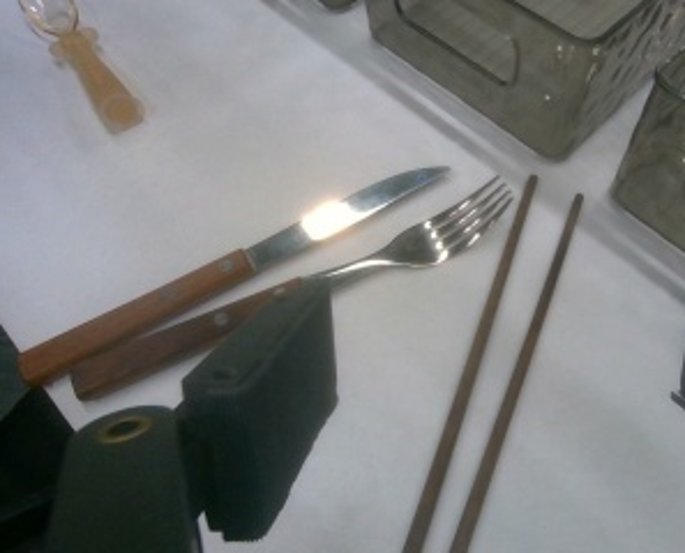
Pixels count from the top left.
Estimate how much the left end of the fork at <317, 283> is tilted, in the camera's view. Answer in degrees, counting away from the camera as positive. -2
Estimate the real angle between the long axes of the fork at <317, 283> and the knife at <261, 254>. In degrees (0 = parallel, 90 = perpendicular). 8 degrees
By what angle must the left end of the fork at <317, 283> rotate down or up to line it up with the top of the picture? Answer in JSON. {"turn": "up", "degrees": 21}
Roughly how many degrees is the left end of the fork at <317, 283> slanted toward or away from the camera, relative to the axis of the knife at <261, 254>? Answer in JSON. {"direction": "away", "degrees": 3}
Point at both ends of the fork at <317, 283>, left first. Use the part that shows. <68, 380> and <515, 207>
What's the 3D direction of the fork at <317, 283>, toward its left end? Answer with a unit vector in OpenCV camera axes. [-0.93, 0.37, -0.07]
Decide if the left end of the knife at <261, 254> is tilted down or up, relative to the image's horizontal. down
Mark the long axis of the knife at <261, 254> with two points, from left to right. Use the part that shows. <20, 372> and <446, 164>
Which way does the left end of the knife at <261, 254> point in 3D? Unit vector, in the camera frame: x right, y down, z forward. [-0.87, 0.48, -0.13]
